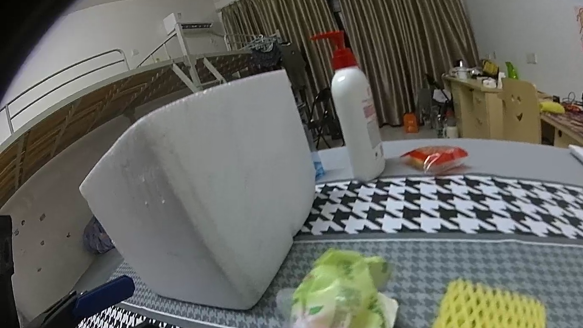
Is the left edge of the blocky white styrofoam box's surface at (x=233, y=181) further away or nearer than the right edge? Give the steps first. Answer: Normal (right, down, forward): [0.86, -0.14, -0.50]
Result: Nearer
